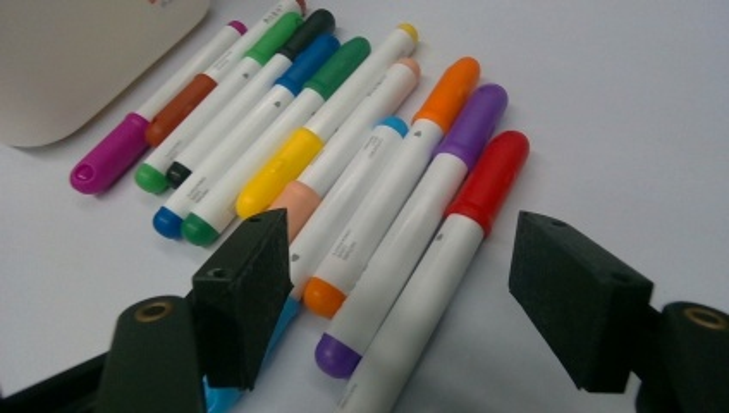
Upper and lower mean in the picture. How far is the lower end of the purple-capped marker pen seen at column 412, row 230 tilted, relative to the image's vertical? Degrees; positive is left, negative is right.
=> 30
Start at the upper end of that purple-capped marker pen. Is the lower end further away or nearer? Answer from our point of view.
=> nearer
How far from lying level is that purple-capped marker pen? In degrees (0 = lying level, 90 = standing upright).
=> 0°
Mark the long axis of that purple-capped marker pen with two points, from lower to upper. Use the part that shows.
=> column 327, row 373 and column 497, row 84
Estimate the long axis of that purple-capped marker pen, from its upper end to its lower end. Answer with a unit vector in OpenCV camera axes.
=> x=-0.51, y=0.77, z=-0.37
